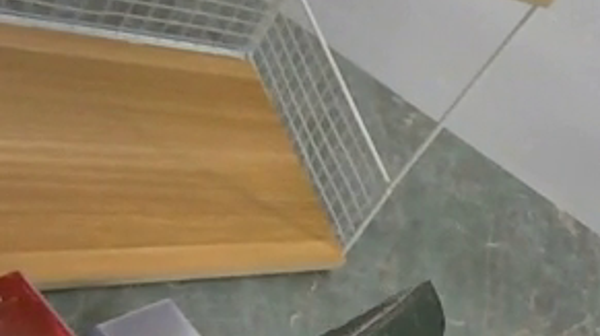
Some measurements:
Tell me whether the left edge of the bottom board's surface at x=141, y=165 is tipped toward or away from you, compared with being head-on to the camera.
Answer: toward
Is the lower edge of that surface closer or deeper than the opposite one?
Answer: closer
